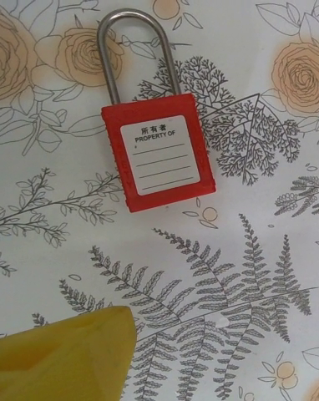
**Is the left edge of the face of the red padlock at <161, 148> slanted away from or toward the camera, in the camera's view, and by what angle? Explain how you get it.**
Normal (right, down, forward): x=-0.01, y=0.05, z=-1.00
Result: 0 degrees

